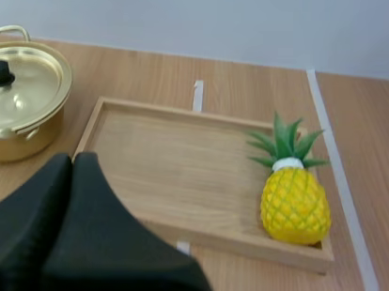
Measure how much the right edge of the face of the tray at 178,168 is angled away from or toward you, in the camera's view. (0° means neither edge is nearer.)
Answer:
away by 6 degrees
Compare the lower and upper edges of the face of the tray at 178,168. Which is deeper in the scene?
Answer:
upper
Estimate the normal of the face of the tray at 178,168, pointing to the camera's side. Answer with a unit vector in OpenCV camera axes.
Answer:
[0.11, -0.64, -0.76]
